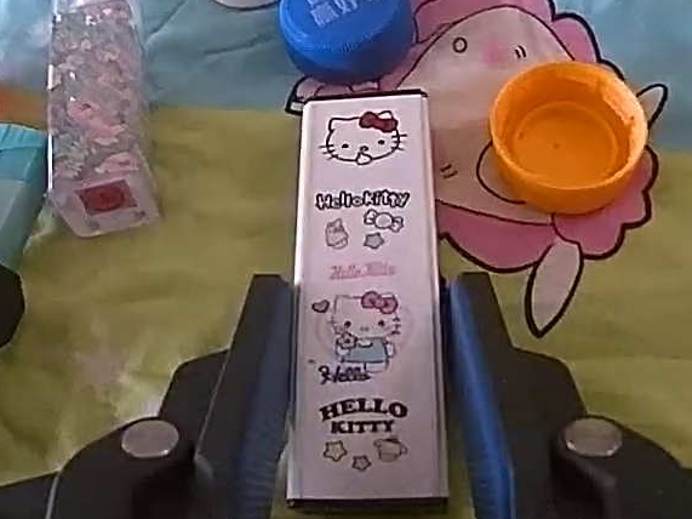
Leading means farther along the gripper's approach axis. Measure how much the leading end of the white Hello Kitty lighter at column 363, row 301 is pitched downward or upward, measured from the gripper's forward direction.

40 degrees up

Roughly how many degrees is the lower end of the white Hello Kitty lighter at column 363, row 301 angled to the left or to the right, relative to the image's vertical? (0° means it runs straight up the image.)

0 degrees

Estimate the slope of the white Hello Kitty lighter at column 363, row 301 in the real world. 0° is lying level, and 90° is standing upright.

2 degrees

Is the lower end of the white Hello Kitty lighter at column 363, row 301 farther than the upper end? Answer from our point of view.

no

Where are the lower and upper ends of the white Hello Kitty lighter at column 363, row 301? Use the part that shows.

column 365, row 508 and column 362, row 92

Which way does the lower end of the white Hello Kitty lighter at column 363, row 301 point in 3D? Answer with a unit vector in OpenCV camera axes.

x=-0.01, y=0.92, z=-0.39

